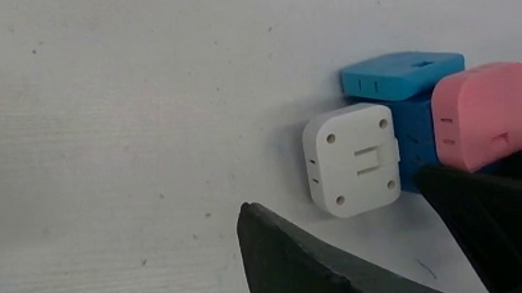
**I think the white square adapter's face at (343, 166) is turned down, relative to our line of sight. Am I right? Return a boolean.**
True

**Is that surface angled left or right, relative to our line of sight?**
Right

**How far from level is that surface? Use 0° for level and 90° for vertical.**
20°

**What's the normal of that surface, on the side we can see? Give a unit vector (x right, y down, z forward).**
[0.40, 0.22, -0.89]

